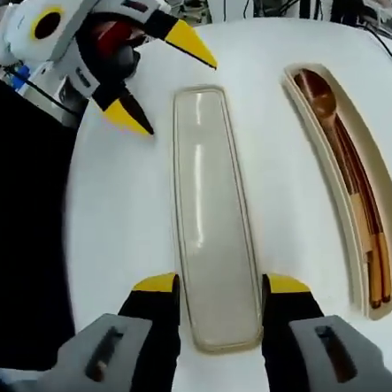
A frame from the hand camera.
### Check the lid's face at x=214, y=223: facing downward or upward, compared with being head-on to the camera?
Upward.

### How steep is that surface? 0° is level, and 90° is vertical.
2 degrees.

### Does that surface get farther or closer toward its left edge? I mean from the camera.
Farther.

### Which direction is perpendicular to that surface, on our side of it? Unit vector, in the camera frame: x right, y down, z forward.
(-0.26, -0.29, -0.92)

